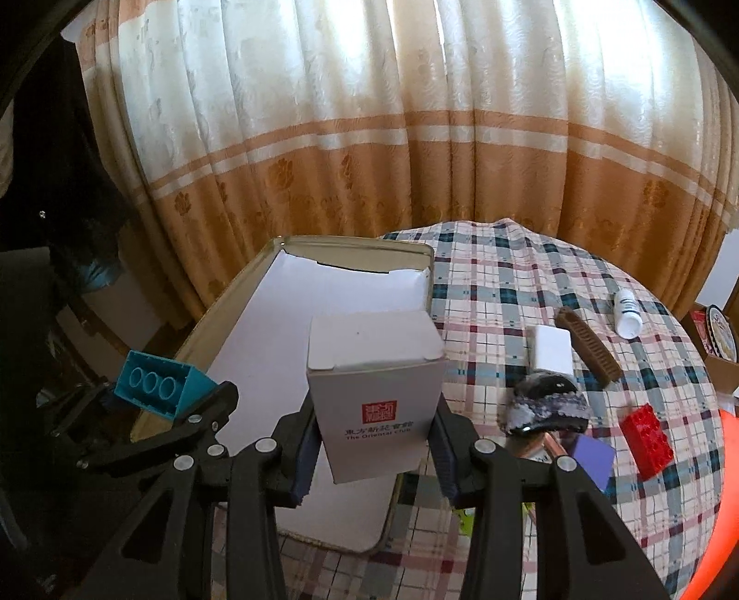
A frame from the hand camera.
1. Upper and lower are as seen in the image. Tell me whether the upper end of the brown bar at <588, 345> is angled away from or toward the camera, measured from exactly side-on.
away
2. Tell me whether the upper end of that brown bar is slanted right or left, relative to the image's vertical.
left
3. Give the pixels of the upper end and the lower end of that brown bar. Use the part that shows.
<560, 307> and <613, 384>
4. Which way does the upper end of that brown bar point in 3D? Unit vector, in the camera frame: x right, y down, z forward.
[-0.17, -0.64, 0.75]
